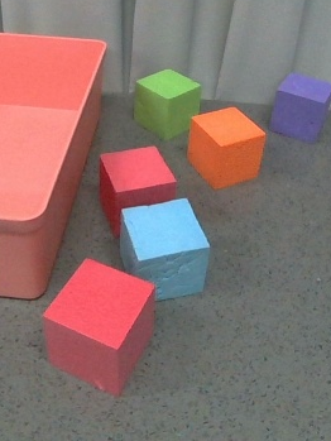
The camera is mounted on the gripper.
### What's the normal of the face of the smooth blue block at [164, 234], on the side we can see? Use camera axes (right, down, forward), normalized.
(0.04, -0.73, -0.69)

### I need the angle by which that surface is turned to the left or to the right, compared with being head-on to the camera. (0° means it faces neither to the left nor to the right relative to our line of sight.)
To the right by 3 degrees

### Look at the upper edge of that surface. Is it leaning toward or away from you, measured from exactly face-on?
Away from me

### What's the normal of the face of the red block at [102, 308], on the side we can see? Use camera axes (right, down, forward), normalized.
(0.06, -0.71, -0.70)

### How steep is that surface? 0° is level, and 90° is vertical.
2 degrees

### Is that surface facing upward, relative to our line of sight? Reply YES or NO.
YES

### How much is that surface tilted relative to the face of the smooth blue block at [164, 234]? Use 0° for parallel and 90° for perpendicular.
1 degree

